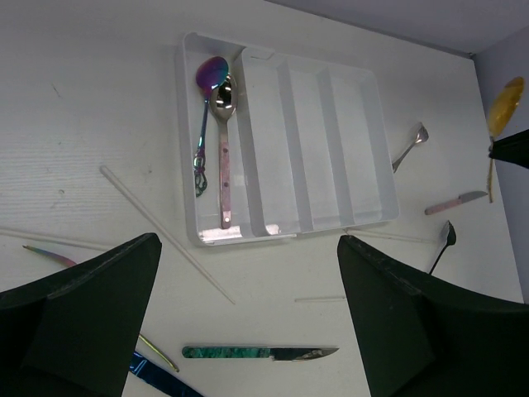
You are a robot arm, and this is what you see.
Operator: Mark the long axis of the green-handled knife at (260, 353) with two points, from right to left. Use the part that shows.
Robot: (338, 354) and (182, 351)
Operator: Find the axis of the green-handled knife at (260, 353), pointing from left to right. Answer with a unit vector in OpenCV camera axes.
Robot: [0.85, 0.24, 0.46]
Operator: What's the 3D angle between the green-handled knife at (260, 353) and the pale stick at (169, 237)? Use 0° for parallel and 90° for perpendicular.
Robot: 35°.
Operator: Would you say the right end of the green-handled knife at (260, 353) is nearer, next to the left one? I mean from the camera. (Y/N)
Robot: N
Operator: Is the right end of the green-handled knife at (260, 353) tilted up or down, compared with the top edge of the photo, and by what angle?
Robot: 1° down.
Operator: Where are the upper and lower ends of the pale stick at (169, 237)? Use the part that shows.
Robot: (101, 167) and (235, 303)
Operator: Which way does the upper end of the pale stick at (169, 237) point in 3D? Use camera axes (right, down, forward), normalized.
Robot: [-0.64, -0.74, -0.22]
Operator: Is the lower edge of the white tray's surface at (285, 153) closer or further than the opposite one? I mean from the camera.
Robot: Closer.
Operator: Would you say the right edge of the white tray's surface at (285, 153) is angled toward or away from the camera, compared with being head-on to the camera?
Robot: Away.
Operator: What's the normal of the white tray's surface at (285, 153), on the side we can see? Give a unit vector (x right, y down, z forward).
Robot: [0.48, -0.15, -0.86]
